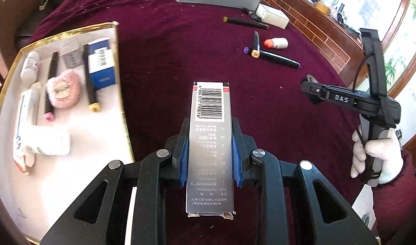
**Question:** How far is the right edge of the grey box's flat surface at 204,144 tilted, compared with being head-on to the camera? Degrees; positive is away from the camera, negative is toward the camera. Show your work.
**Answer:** Normal (right, down, forward): [0.05, -0.36, -0.93]
Result: 2

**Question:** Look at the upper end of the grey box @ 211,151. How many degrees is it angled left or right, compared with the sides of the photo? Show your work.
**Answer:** Ends: upper 212,82; lower 209,219
Result: 2° right

